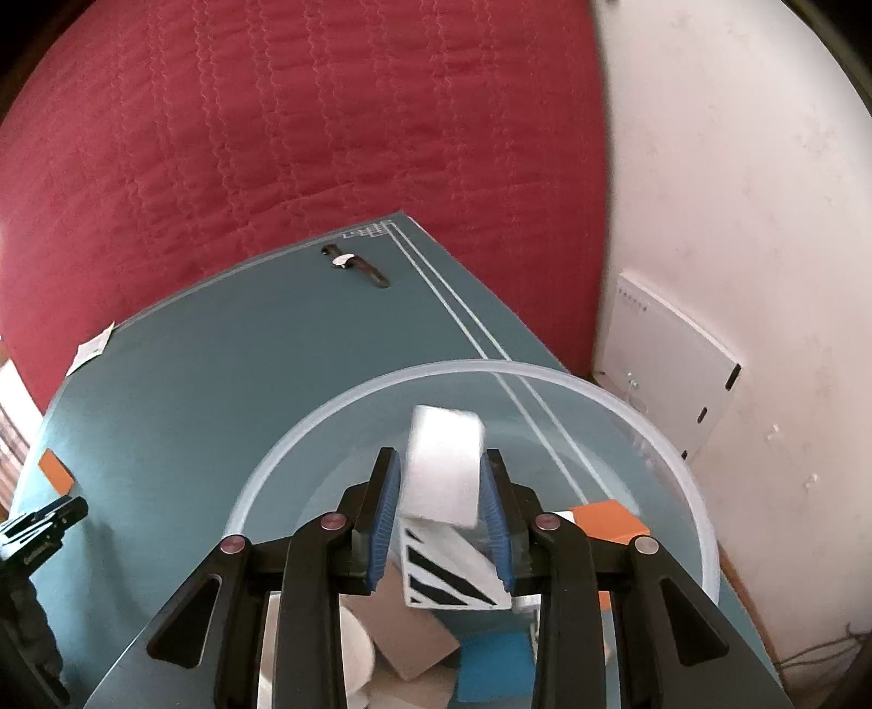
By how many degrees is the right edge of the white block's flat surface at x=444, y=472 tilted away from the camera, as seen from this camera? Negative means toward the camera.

2

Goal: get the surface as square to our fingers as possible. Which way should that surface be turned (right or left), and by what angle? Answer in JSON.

{"turn": "left", "degrees": 1}

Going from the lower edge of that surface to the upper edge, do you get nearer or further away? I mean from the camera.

further away

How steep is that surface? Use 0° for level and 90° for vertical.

22°

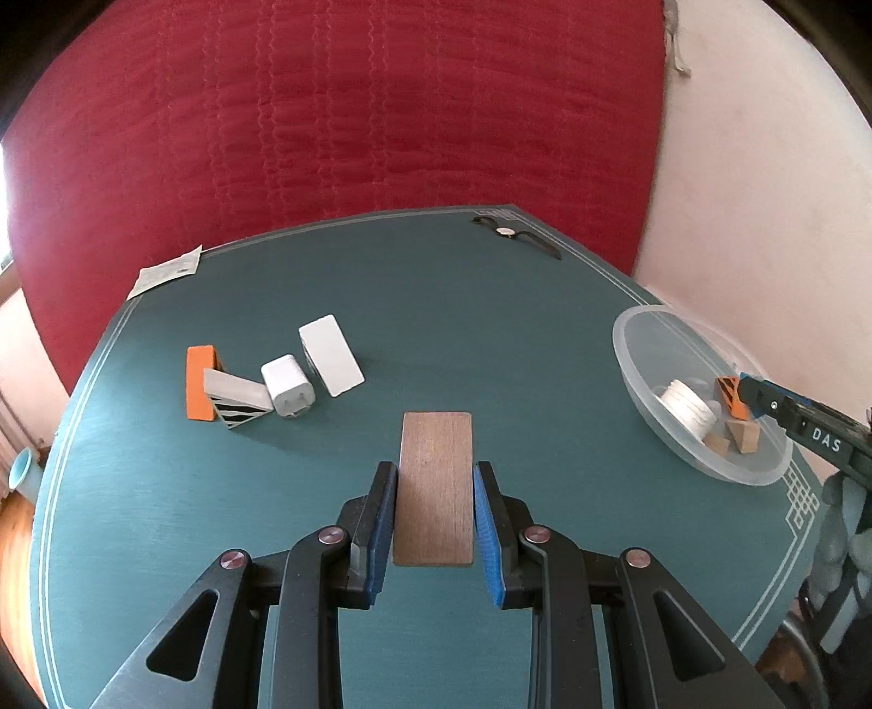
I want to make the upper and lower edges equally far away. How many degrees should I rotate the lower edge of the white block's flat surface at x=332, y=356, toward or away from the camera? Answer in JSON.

{"turn": "away", "degrees": 8}

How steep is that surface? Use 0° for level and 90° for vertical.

46°

